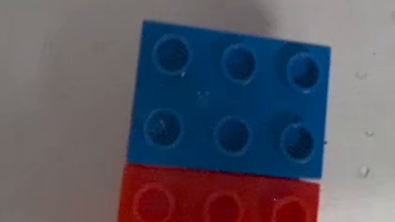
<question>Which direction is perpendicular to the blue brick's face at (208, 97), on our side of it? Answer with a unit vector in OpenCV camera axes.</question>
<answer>(0.06, -0.05, -1.00)</answer>
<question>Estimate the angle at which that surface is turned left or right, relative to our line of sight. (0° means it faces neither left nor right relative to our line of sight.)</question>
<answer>5° right</answer>
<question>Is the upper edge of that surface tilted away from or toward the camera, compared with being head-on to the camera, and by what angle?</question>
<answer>4° away from the camera</answer>
